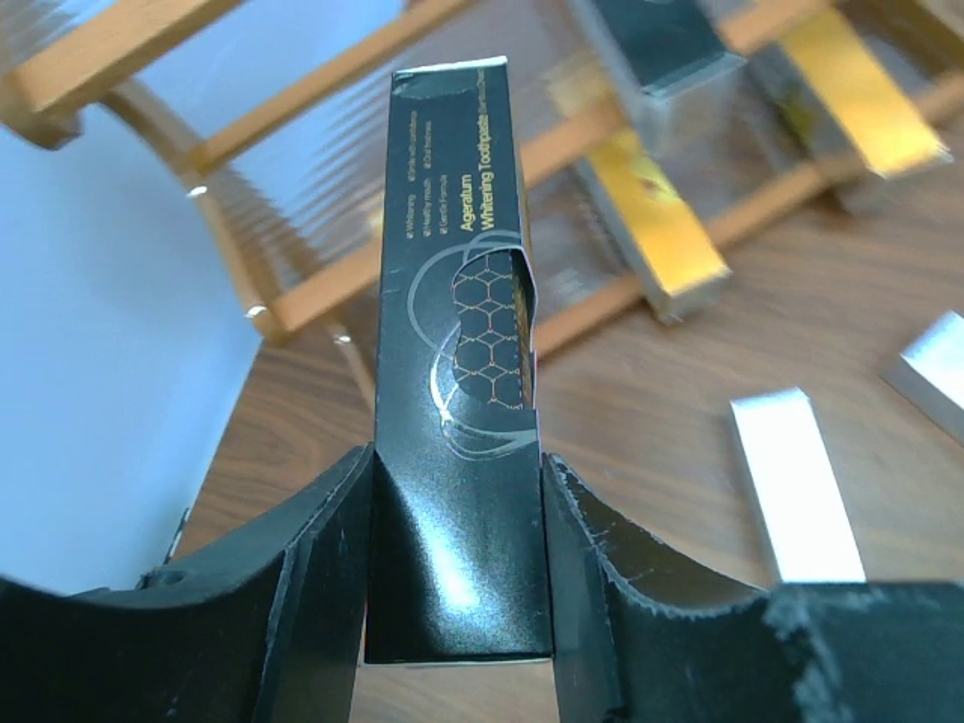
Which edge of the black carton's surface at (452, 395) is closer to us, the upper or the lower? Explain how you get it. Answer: Normal (right, down, forward): x=-0.12, y=-0.45, z=-0.88
Result: The lower edge.
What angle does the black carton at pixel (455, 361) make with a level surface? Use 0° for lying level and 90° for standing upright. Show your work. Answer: Ends: upper (454, 57); lower (457, 661)
Axis, lower to upper (right, down, forward): x=-0.02, y=-0.89, z=0.46
Up: x=-0.22, y=-0.26, z=-0.94
Result: 11 degrees.
